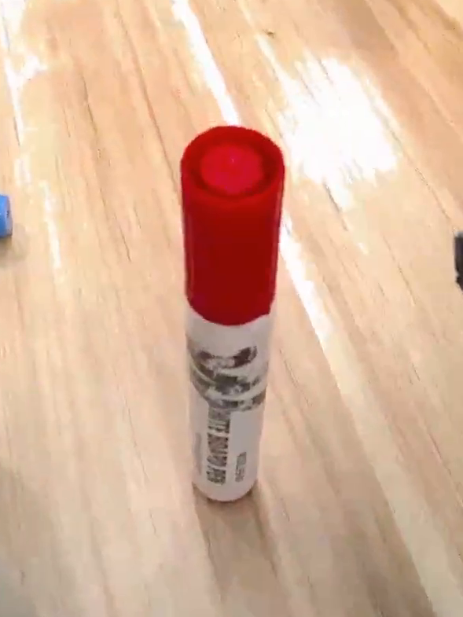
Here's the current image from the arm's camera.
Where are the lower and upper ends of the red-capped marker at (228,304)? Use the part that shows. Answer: (222,500) and (234,125)
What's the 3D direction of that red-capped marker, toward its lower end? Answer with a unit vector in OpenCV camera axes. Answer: [-0.02, 0.55, 0.83]
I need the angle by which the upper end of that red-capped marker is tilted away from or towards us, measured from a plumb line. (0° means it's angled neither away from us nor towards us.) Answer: Away by 3°
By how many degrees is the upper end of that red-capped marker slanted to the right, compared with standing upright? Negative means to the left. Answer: 0
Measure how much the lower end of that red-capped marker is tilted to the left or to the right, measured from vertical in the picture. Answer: Left by 2°
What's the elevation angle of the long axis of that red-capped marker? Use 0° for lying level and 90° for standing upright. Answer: 87°
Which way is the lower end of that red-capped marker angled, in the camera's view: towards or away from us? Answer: Away
